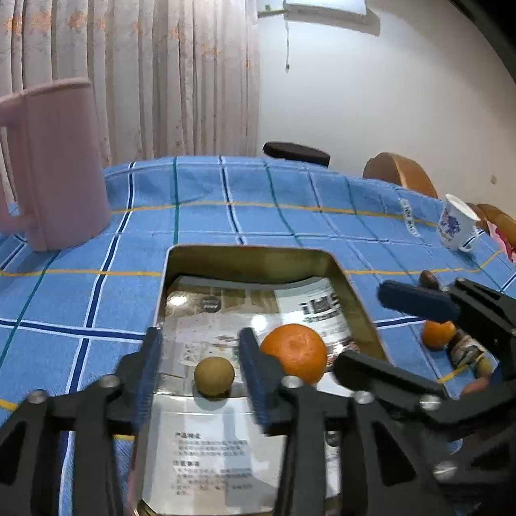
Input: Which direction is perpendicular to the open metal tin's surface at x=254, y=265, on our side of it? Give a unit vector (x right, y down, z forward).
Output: (0.14, 0.59, -0.79)
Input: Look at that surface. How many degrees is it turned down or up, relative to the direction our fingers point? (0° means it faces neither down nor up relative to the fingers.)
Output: 24° down
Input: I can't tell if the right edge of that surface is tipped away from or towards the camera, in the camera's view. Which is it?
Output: away
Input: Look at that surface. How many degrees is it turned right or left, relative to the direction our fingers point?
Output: 4° left
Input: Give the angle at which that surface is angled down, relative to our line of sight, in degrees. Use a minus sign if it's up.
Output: 38
